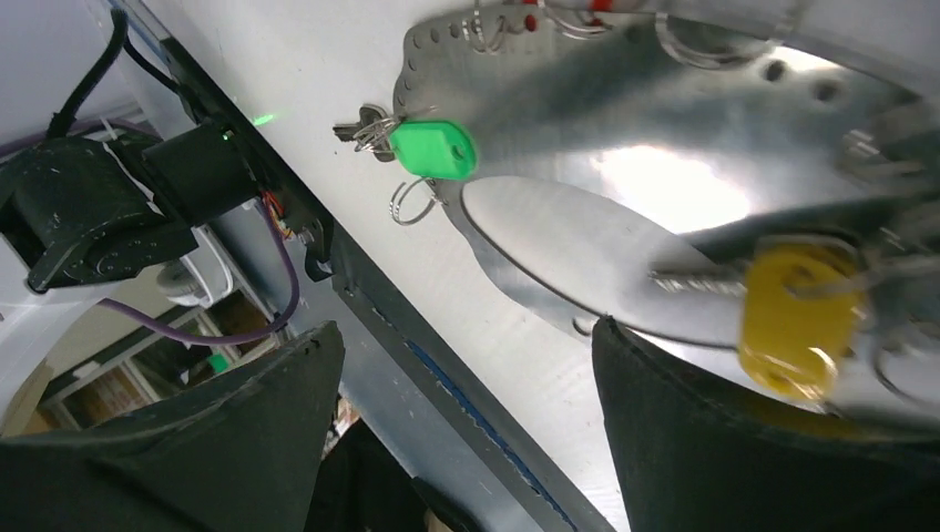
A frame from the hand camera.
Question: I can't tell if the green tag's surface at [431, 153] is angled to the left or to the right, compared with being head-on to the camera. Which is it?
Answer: Left.

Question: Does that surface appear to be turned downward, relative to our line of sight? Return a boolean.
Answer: True

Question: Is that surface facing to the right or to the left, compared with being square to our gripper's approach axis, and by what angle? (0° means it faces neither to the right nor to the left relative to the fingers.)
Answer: Left by 43 degrees.

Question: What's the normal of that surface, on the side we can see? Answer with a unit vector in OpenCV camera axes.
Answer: (-0.68, 0.56, -0.48)

